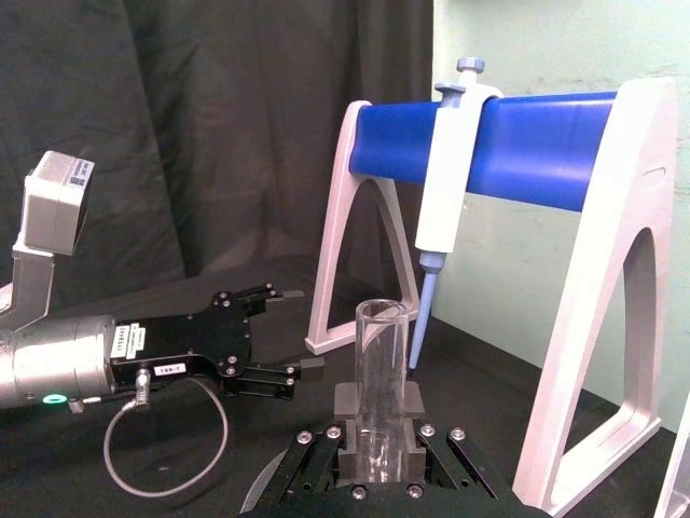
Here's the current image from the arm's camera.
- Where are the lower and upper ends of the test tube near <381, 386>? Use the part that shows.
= <381, 482> and <381, 299>
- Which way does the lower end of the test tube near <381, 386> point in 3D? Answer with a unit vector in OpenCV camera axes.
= [0.02, 0.97, 0.24]
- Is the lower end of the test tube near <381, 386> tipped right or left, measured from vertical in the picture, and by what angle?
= 0°.
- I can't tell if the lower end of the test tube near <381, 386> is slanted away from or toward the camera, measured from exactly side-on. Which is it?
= Away from the camera.
